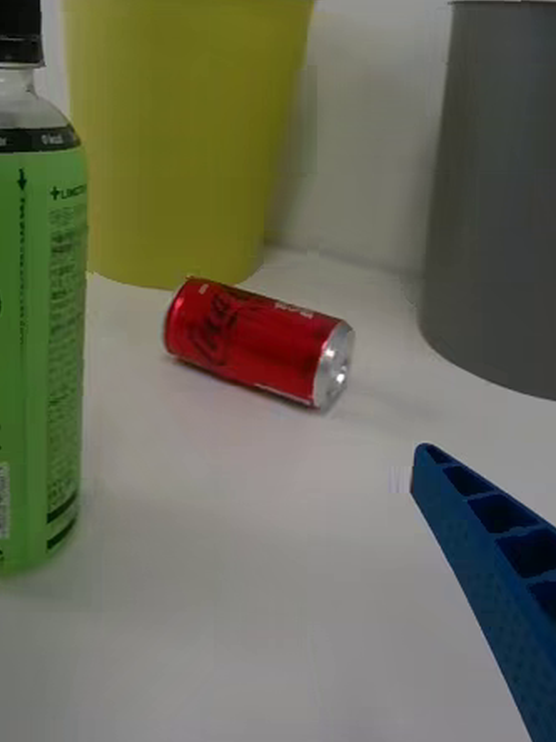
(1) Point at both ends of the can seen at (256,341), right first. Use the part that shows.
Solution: (349,372) and (167,311)
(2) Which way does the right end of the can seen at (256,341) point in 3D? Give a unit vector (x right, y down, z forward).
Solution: x=0.90, y=0.32, z=-0.30
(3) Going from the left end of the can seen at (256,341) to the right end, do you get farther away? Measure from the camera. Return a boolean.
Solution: false
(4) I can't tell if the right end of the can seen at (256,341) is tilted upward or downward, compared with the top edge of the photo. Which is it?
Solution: down
